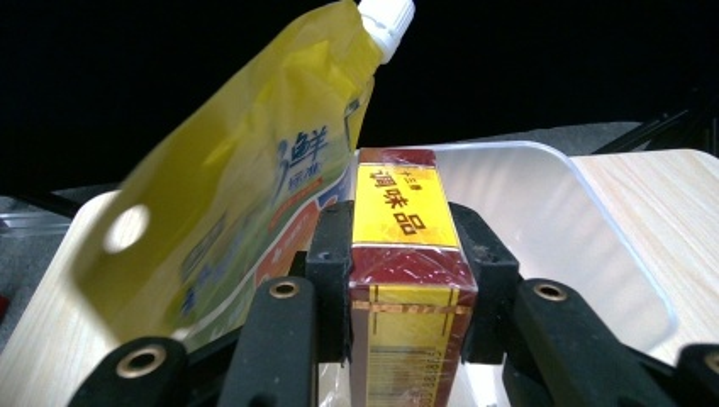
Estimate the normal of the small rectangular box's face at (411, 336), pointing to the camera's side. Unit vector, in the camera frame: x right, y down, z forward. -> x=-0.02, y=0.53, z=-0.85
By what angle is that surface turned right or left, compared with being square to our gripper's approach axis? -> 2° left
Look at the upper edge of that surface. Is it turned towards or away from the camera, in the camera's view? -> towards
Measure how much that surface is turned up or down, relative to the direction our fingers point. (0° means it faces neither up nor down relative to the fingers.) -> 15° down
